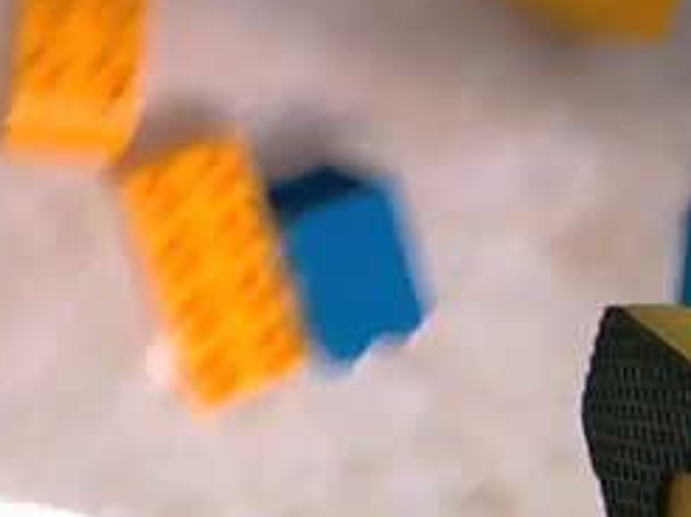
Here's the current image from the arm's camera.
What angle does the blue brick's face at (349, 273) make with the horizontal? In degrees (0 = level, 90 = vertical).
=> 1°
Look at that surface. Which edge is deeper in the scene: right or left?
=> right
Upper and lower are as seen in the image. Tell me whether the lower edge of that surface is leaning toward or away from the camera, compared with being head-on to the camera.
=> away
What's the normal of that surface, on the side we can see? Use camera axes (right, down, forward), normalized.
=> (0.44, 0.22, -0.87)
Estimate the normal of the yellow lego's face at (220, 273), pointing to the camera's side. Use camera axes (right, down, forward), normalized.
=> (0.41, 0.23, -0.89)
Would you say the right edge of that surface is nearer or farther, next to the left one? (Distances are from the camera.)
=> farther
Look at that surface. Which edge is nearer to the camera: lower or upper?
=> upper
